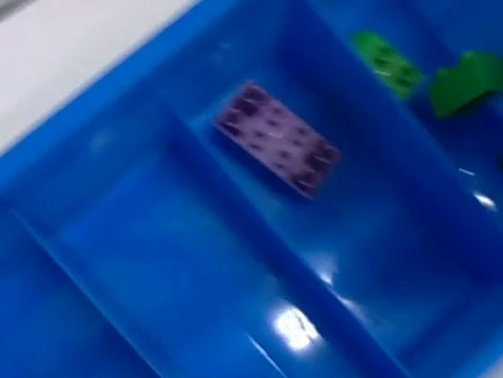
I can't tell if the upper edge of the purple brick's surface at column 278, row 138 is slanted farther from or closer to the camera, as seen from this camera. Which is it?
Farther.

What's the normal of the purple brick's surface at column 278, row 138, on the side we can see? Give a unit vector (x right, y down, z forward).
[0.09, -0.24, -0.97]

